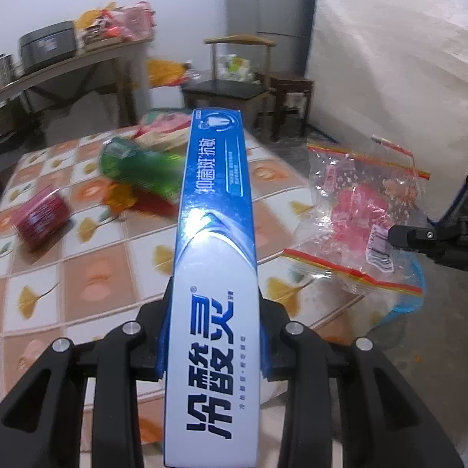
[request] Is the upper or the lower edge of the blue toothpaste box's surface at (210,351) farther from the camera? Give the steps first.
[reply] Normal (right, down, forward): x=0.09, y=-0.62, z=-0.78
Result: The upper edge.
